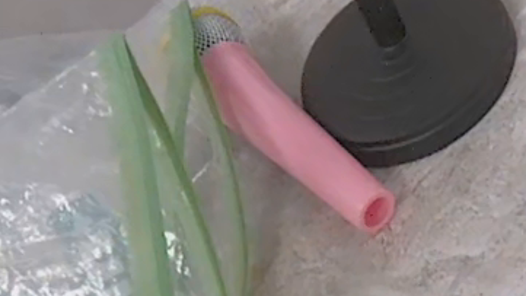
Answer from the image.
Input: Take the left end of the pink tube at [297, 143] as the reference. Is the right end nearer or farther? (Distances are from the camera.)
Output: Nearer.
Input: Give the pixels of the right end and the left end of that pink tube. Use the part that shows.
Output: [386, 224] and [202, 55]
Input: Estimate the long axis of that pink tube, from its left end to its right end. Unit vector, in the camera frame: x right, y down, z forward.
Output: (0.54, 0.48, -0.69)
